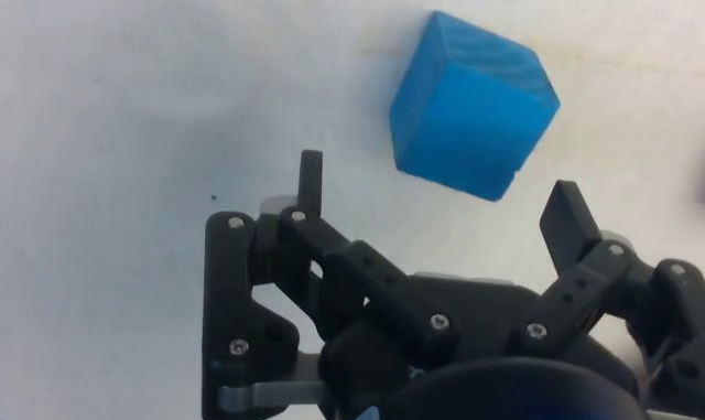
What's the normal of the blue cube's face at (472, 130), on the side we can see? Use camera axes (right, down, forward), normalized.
[0.00, 0.59, -0.81]
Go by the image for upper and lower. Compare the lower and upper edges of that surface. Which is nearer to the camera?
Upper.
